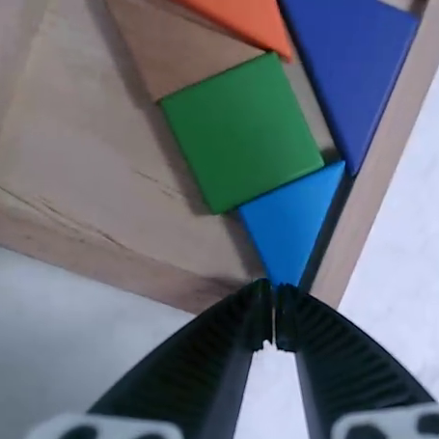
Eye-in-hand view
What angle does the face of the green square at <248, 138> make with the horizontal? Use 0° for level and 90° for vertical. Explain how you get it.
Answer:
Normal (right, down, forward): x=-0.12, y=0.12, z=-0.99
Up: x=-0.07, y=0.12, z=-0.99
Result: 3 deg
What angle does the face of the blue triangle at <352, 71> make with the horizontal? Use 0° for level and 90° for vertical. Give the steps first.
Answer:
Normal (right, down, forward): x=-0.10, y=0.10, z=-0.99
Up: x=-0.07, y=0.12, z=-0.99
Result: 2 deg
